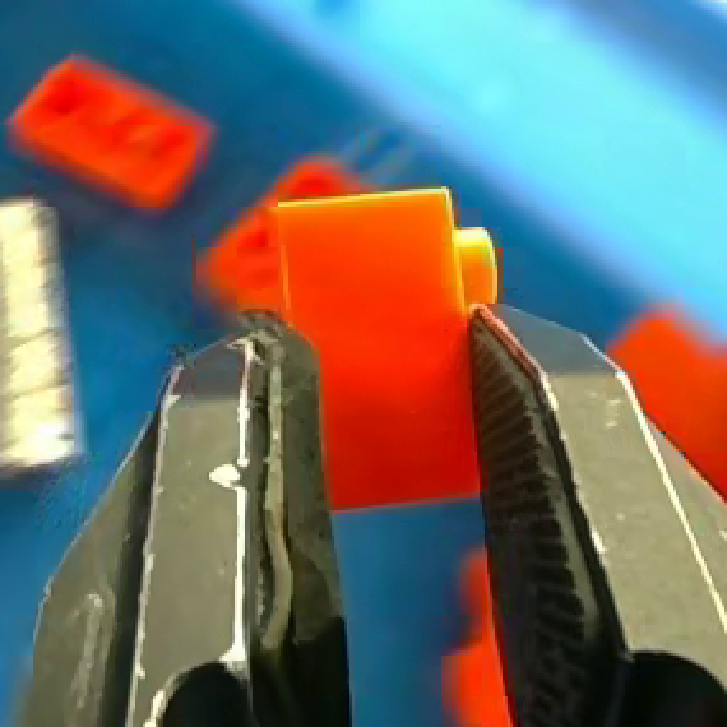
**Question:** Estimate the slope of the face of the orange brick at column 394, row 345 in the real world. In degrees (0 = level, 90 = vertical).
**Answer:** 25 degrees

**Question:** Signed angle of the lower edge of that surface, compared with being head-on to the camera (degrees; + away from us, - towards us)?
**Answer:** 0

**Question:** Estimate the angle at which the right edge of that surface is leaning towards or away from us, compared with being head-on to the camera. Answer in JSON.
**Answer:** {"direction": "away", "degrees": 2}

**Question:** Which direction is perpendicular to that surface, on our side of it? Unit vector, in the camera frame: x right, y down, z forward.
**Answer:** x=0.01, y=0.01, z=-1.00

